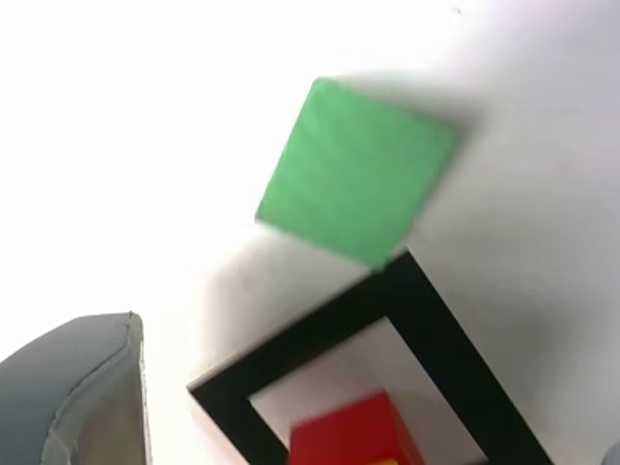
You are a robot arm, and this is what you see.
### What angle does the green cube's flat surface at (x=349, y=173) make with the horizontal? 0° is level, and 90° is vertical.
5 degrees

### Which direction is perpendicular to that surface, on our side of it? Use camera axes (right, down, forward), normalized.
[-0.04, 0.17, -0.98]

